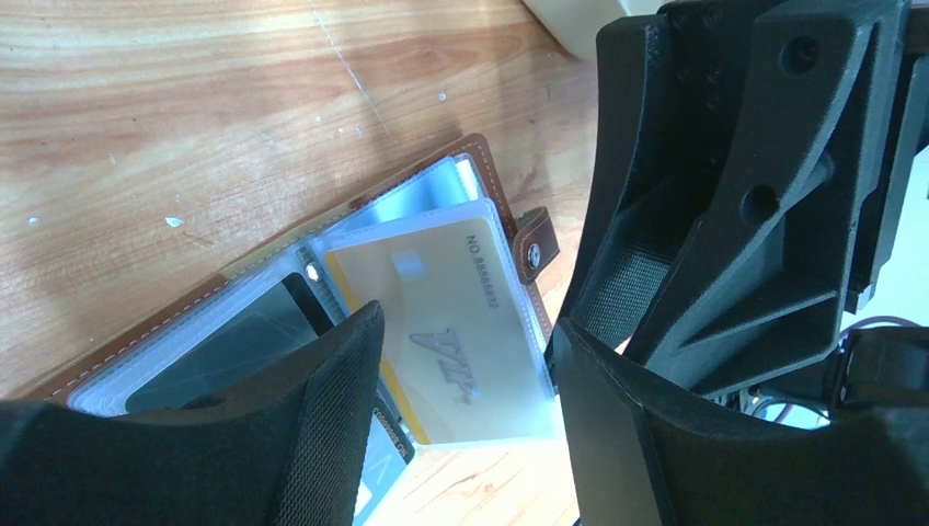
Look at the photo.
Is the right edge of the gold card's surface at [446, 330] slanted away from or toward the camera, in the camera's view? toward the camera
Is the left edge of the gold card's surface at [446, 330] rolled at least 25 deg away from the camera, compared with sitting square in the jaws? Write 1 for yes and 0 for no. 0
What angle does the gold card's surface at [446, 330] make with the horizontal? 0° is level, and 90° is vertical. 59 deg
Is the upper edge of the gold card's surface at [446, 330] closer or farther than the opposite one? closer
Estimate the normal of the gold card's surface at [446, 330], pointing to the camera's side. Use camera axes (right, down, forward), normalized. [-0.26, 0.45, -0.85]
